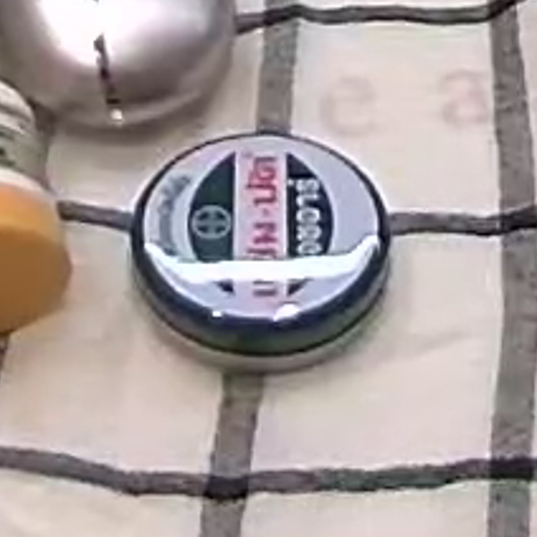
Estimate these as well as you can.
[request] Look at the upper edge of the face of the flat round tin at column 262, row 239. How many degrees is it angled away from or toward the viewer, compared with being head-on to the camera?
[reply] 32° away
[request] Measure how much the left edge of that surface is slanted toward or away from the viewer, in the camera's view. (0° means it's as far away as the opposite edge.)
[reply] 1° away
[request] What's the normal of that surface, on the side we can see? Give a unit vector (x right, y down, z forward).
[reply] x=-0.01, y=-0.51, z=-0.86
